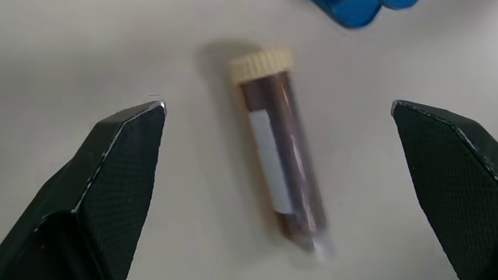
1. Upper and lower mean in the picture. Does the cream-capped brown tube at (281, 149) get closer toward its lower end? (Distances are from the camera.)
no
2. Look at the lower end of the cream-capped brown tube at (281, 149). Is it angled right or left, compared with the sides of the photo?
right
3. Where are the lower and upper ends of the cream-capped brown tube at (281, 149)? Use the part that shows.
(312, 258) and (254, 53)
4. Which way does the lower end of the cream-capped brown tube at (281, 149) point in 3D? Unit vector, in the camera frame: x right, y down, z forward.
x=0.28, y=0.94, z=0.19
